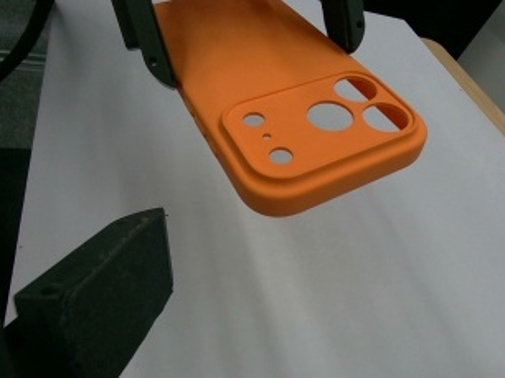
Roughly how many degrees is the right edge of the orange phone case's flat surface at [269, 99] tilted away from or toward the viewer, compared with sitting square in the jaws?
2 degrees away from the viewer
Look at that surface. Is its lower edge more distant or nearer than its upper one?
nearer
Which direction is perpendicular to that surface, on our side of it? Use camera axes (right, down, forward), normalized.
(-0.07, -0.66, -0.75)
